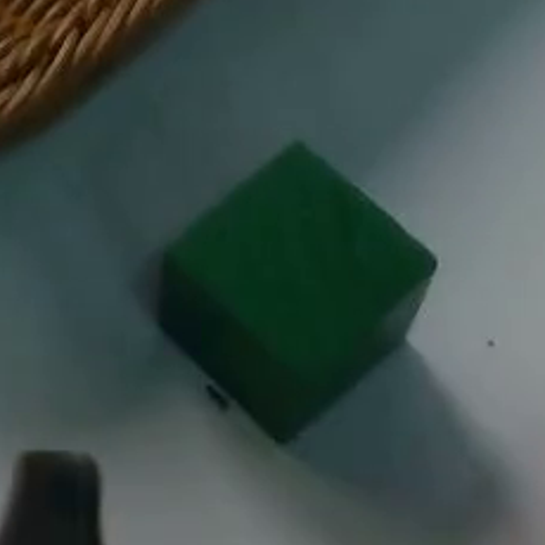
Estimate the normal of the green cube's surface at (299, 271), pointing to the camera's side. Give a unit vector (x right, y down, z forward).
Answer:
(0.11, -0.42, -0.90)
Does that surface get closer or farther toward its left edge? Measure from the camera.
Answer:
Closer
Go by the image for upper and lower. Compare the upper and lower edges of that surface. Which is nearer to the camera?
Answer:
The lower edge
